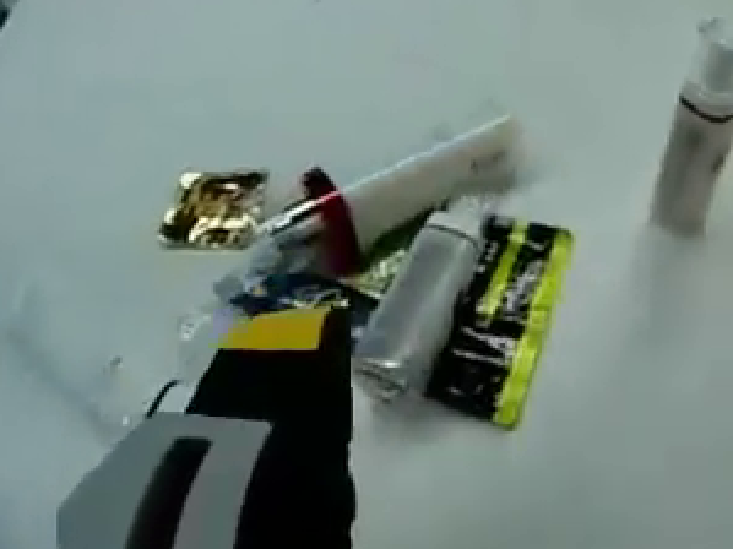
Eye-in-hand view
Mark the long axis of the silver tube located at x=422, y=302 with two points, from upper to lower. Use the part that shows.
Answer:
x=468, y=206 and x=378, y=398
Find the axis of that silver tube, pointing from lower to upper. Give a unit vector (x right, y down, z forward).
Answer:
[0.45, -0.73, 0.51]
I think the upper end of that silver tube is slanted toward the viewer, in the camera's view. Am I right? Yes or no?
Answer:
No.
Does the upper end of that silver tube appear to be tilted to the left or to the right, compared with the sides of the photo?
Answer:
Right.
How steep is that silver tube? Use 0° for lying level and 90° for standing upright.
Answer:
2 deg.
